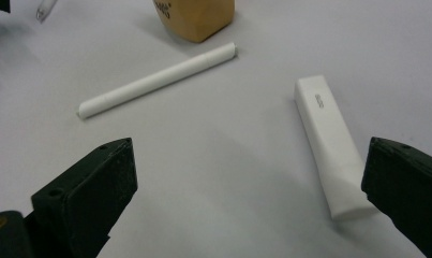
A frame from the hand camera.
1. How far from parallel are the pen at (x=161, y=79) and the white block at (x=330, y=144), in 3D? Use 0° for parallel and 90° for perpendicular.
71°
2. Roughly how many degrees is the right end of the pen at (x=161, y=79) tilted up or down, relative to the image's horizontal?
22° up
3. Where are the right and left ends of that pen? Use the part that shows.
(x=237, y=48) and (x=77, y=113)
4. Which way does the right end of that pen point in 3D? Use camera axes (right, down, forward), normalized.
x=0.92, y=-0.39, z=0.01
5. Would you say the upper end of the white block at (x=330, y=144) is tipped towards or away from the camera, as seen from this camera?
away from the camera
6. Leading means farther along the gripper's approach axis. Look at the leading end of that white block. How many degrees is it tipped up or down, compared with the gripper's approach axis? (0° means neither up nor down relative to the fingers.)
40° up
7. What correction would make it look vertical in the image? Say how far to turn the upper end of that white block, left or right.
turn it 17° right
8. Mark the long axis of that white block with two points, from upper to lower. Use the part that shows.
(x=309, y=75) and (x=353, y=219)
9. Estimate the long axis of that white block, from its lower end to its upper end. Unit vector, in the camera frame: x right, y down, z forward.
x=0.00, y=-0.84, z=0.54
